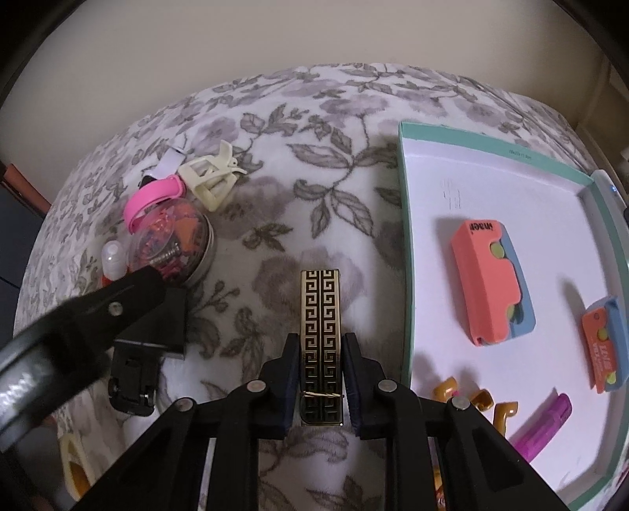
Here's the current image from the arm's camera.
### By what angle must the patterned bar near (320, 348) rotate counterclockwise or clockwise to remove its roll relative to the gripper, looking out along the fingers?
Turn it clockwise by 1°.

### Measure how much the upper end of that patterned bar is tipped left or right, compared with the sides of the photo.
Left by 1°.

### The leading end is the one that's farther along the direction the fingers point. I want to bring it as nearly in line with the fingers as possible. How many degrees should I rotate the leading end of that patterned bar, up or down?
Turn it down by 54°.

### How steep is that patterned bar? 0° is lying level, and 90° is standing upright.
0°.

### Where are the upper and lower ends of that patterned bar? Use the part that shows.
(318, 269) and (322, 426)

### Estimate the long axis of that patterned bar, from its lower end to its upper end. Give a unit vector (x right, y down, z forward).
x=-0.01, y=-0.90, z=0.44

